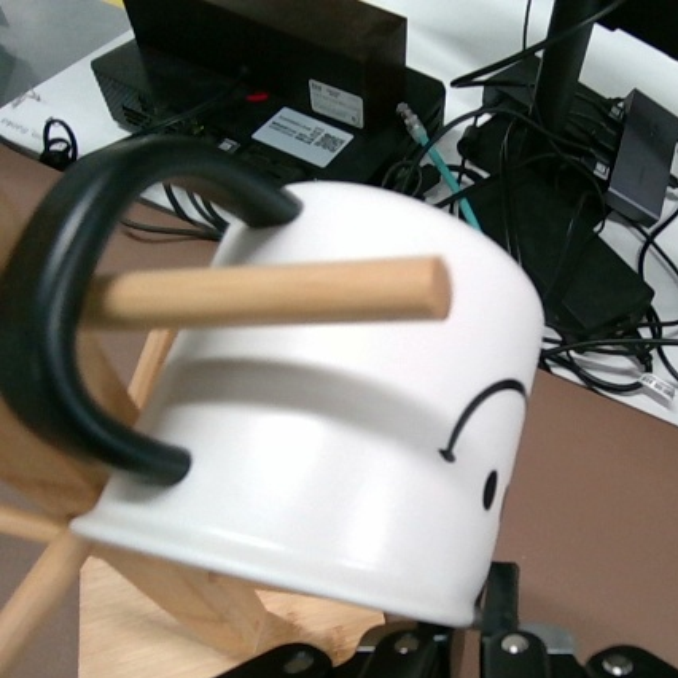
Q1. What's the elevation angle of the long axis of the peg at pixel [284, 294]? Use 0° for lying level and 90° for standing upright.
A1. 21 degrees

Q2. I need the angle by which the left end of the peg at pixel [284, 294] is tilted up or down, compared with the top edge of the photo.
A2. Down by 3 degrees

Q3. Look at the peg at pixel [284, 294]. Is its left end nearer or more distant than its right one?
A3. More distant

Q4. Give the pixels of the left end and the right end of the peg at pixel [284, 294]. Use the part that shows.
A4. [82, 306] and [452, 285]

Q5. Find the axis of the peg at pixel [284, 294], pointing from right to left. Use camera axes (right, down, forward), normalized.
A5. x=-0.89, y=0.05, z=0.46

